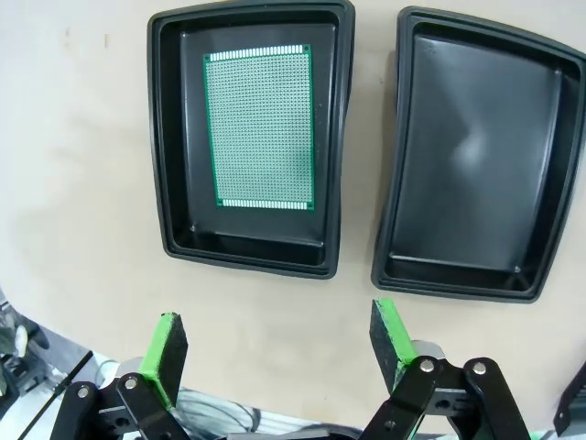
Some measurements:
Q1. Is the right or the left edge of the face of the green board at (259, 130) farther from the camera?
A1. left

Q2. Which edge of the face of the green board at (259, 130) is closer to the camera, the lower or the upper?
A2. upper

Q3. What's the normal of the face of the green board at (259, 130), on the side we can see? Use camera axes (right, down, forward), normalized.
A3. x=-0.22, y=0.39, z=-0.90

